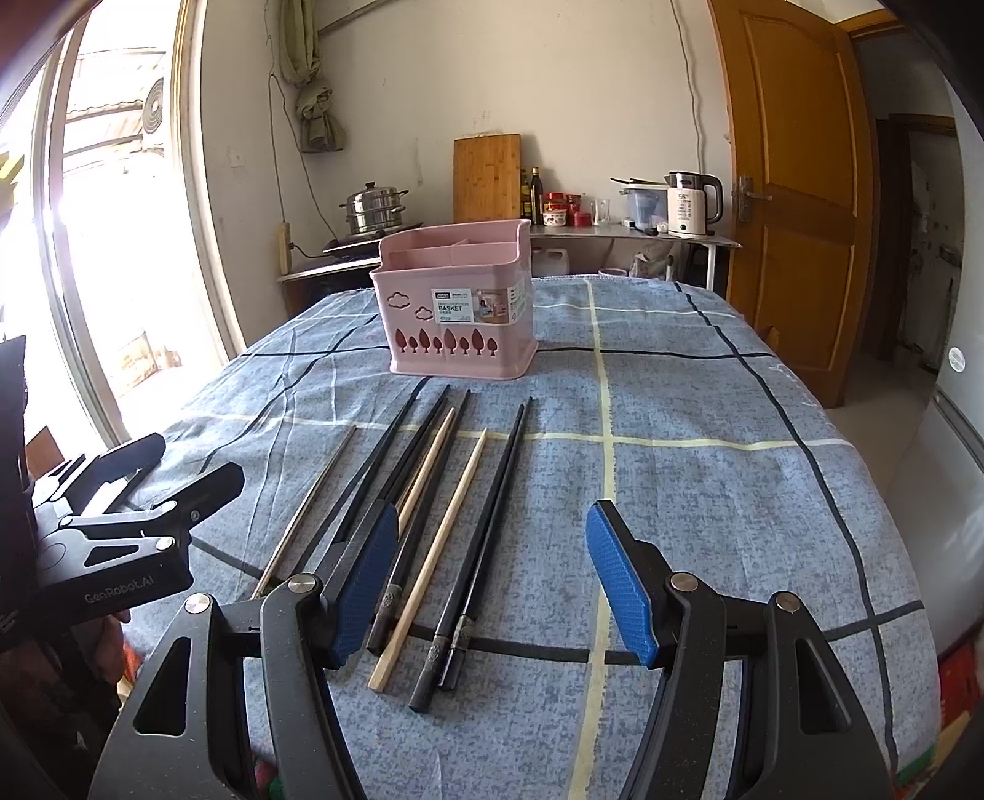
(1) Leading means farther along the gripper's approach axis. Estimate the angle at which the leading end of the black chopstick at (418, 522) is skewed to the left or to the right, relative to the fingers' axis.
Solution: 9 degrees right
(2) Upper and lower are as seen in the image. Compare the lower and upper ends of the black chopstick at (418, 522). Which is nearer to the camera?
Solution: Lower
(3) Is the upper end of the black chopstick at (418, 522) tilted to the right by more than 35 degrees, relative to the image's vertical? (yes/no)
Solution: No
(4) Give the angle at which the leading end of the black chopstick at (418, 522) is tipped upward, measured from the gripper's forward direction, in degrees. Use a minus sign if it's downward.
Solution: 19
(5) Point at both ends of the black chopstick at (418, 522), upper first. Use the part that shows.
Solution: (469, 390) and (371, 653)
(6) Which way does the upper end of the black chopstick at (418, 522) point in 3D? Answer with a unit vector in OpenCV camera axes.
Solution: x=0.15, y=-0.53, z=0.84
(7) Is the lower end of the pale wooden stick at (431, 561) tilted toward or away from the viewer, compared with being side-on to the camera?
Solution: Toward
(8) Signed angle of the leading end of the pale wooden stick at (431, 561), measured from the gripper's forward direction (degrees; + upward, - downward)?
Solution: 21
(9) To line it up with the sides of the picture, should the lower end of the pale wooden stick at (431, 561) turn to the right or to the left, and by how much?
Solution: Turn it 23 degrees right
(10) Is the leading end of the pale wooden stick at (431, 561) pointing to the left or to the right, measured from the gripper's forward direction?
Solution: Right
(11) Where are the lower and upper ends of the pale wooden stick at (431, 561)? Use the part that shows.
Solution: (375, 691) and (487, 428)
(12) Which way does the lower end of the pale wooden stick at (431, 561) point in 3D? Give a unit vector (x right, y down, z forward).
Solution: x=-0.24, y=0.54, z=-0.81
